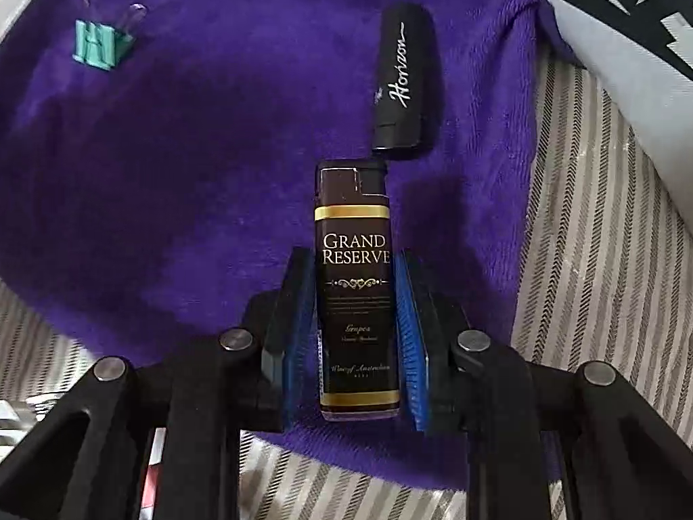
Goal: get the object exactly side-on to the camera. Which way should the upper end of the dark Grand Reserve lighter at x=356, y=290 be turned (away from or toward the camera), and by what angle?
Turn it toward the camera by 7 deg
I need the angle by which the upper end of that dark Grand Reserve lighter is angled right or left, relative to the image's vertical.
Left by 4 deg
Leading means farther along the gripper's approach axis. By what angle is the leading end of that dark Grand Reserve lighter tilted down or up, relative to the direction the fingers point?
Up by 50 deg
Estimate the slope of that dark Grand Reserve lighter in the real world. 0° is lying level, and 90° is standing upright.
1 deg
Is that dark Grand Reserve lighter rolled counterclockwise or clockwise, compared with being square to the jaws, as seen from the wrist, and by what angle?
Counterclockwise by 5 deg
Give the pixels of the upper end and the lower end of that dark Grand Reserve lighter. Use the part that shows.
x=348, y=159 and x=365, y=419
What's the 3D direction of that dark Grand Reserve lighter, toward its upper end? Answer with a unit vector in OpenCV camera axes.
(-0.06, -0.98, 0.18)
